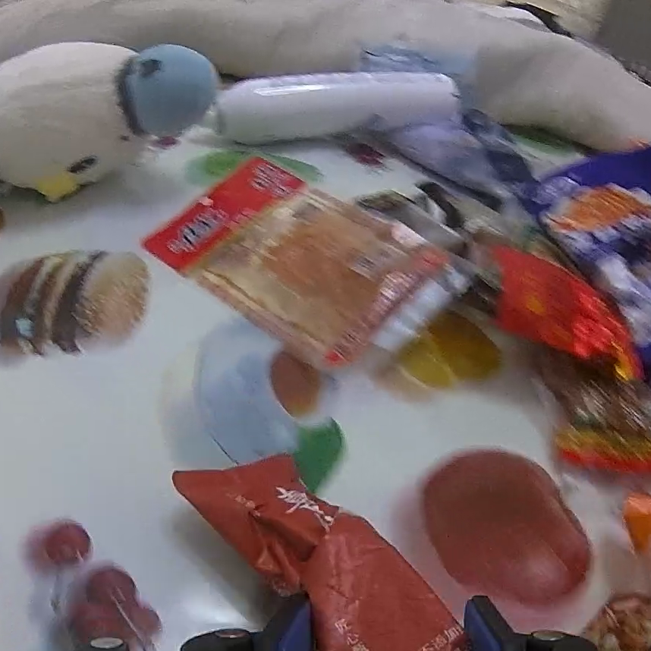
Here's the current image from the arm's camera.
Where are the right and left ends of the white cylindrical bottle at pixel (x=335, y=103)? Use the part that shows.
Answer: (x=459, y=97) and (x=213, y=121)
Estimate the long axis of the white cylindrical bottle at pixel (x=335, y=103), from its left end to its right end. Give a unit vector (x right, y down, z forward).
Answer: x=0.93, y=-0.23, z=0.27
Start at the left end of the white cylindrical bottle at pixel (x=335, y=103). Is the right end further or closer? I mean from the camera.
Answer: further
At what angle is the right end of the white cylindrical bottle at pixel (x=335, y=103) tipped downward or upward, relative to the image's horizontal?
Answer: 6° up
